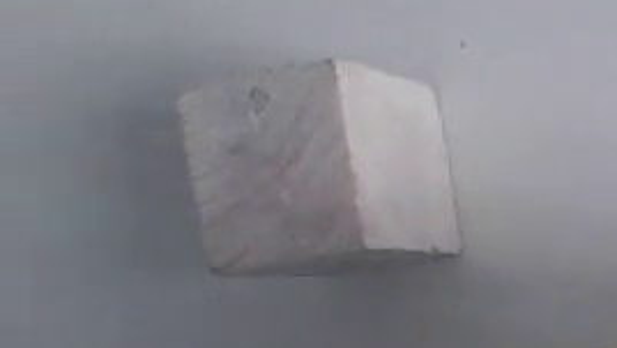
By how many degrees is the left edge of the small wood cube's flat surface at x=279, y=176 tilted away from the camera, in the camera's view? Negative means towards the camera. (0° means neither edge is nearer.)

36

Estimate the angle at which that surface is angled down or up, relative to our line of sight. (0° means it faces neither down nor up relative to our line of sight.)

up by 3 deg

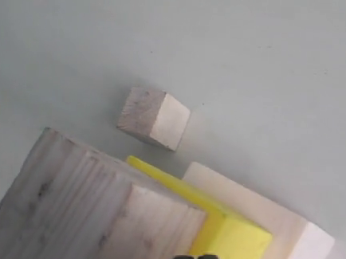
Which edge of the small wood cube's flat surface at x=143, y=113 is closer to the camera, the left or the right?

the right edge

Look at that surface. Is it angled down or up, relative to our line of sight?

up

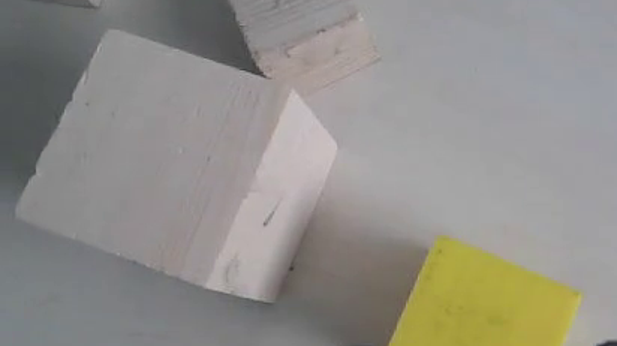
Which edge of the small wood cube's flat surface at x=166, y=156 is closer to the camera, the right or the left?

the right edge

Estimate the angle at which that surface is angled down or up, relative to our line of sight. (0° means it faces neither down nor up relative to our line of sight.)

up by 16 deg

